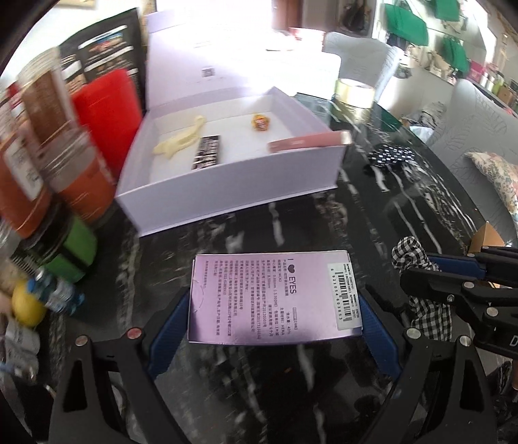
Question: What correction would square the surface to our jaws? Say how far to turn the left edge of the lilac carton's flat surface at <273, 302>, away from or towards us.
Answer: Turn it 1 degree towards us.

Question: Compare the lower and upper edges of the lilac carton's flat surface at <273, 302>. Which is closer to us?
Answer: The lower edge.

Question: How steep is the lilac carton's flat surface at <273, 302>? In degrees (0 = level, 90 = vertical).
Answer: 3 degrees.

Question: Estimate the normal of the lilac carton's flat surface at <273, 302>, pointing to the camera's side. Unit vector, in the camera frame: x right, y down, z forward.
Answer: x=-0.05, y=-0.56, z=-0.83

